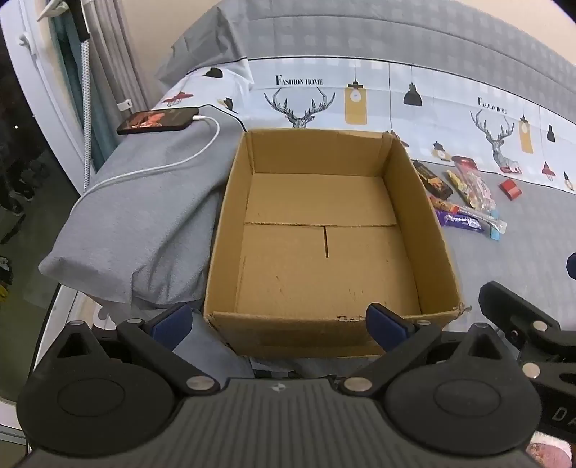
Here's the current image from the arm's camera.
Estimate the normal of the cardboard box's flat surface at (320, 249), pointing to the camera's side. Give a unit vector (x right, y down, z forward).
(-0.02, -0.61, -0.79)
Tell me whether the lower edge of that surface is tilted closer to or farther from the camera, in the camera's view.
Closer to the camera.
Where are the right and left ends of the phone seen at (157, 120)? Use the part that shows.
(199, 116) and (116, 127)
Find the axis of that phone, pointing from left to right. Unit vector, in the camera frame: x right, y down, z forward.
(1.00, 0.05, -0.02)
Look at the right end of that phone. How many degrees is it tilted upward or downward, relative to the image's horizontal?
7° upward.
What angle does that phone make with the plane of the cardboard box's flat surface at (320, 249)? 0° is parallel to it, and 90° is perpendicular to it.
2°.
